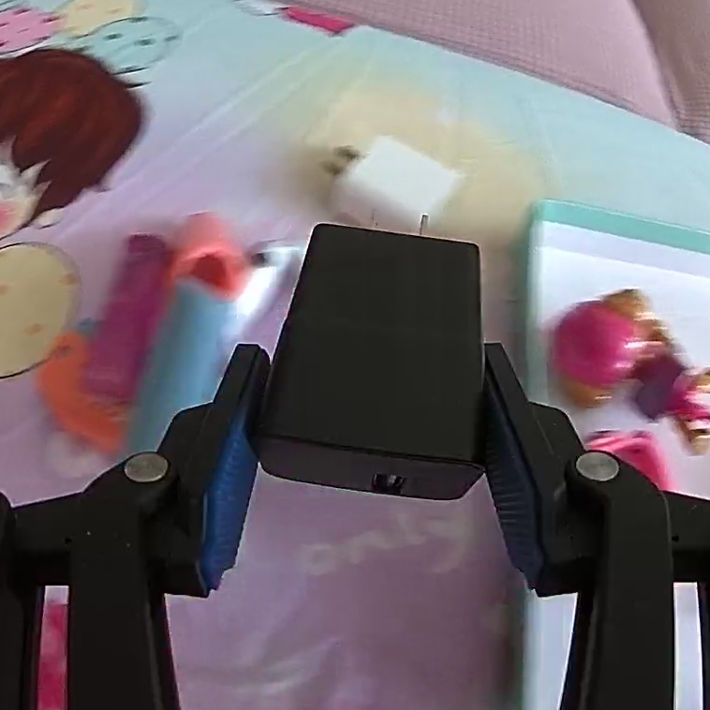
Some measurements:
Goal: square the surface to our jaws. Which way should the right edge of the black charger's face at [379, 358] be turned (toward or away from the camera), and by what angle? turn it 4 degrees toward the camera
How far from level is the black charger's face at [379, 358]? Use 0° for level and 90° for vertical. 5 degrees
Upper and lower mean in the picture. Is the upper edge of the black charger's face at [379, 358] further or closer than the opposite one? further
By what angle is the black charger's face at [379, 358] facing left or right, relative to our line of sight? 7 degrees right
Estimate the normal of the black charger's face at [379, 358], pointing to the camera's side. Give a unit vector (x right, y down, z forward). [0.07, -0.45, -0.89]
